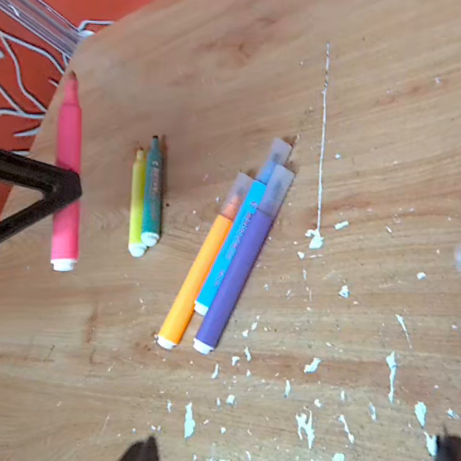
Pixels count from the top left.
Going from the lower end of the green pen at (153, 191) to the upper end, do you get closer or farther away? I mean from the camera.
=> Farther away.
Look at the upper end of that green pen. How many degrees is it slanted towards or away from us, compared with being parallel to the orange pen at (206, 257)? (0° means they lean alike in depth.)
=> Away from us by 35°.
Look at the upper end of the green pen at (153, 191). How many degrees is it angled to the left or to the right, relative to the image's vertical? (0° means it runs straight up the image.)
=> To the right by 3°.
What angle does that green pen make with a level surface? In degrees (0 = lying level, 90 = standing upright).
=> 0°.
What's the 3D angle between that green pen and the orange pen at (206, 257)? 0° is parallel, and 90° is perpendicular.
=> 42°.
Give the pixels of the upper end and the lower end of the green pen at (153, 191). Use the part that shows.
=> (156, 136) and (151, 246)
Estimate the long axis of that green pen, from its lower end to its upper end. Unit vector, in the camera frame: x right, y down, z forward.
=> x=-0.06, y=-0.81, z=0.58
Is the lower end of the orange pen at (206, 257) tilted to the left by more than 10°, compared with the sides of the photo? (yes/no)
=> Yes.
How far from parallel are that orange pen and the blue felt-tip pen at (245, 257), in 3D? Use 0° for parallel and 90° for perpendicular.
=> 1°.
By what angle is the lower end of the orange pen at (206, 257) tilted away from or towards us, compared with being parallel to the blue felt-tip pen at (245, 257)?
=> Away from us by 1°.
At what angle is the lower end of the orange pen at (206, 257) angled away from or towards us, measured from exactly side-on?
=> Towards us by 2°.
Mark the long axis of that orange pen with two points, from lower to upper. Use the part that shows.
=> (163, 347) and (245, 174)
